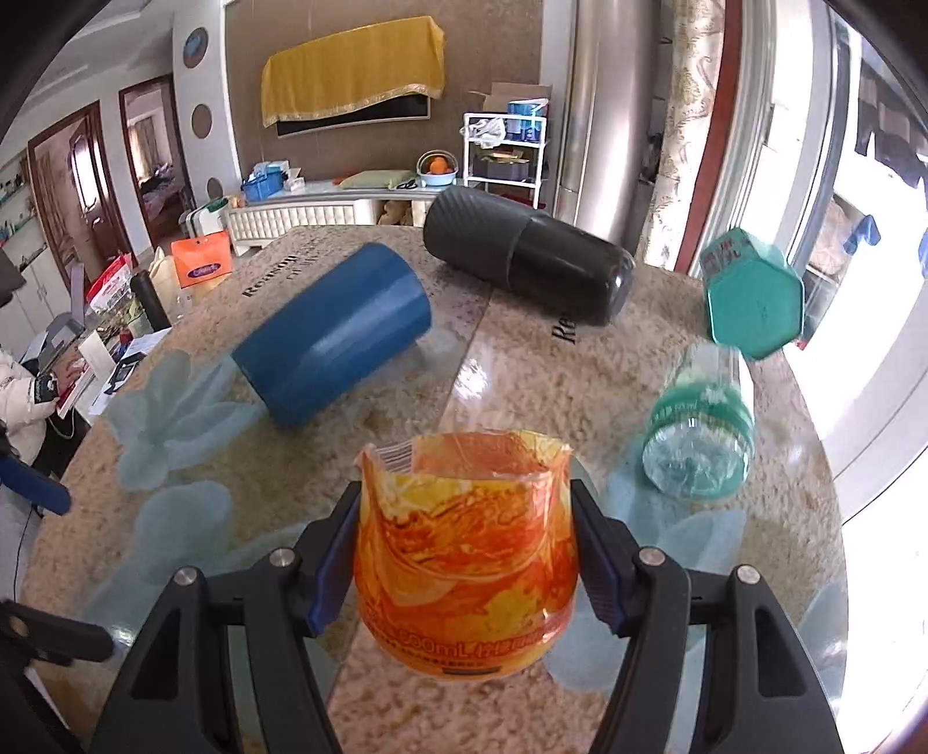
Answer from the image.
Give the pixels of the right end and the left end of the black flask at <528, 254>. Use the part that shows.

<624, 304> and <428, 212>

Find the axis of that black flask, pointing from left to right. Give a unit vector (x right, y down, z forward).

x=0.79, y=0.51, z=-0.34

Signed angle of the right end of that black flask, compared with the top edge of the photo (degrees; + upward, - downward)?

-25

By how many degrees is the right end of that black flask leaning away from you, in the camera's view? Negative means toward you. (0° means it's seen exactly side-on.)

-22

